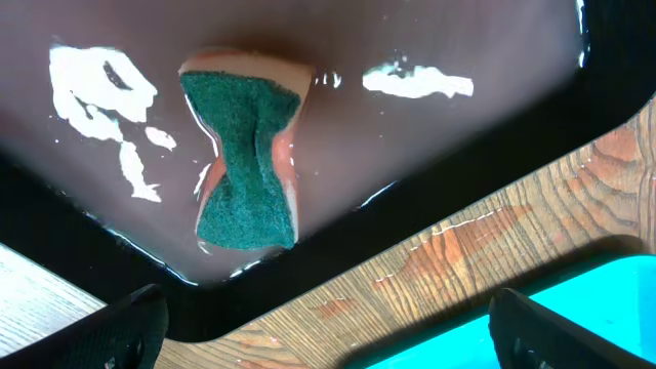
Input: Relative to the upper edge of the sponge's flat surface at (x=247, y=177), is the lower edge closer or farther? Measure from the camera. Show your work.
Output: Normal (right, down, forward): [0.03, 0.51, -0.86]
Result: Farther.
